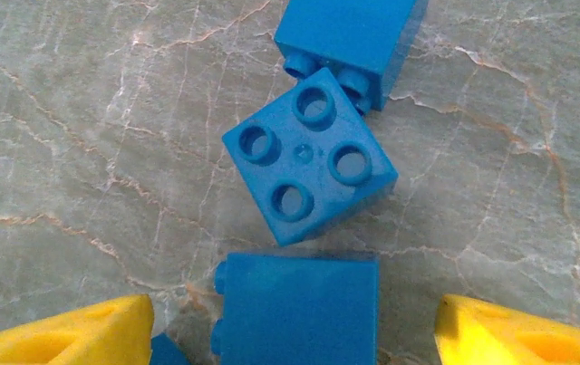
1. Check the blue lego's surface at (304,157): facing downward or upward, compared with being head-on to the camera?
up
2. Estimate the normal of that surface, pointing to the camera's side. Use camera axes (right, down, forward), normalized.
(-0.22, -0.09, -0.97)
